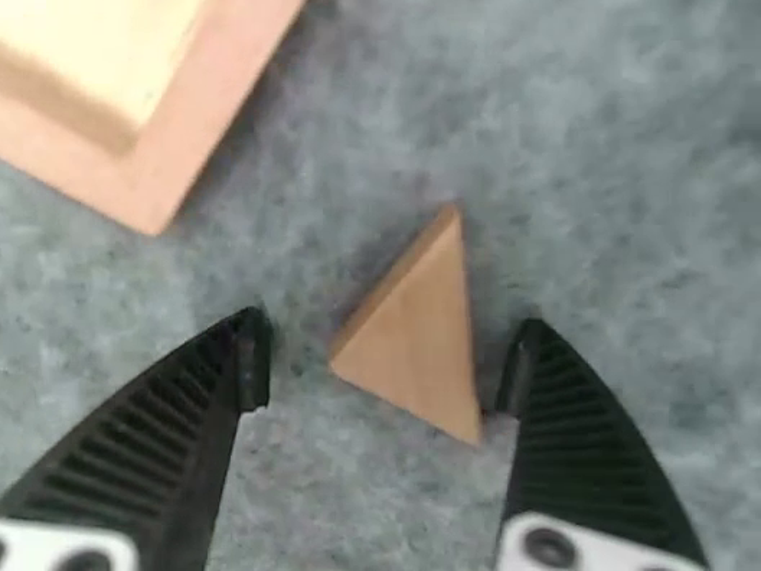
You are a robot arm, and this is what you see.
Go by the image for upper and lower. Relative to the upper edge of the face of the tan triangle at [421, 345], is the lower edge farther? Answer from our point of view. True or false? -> True
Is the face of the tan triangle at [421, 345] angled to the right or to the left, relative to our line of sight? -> Right
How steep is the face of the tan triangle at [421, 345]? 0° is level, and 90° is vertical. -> 2 degrees
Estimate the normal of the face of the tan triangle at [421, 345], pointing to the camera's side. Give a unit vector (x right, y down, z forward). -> [0.08, 0.51, -0.86]
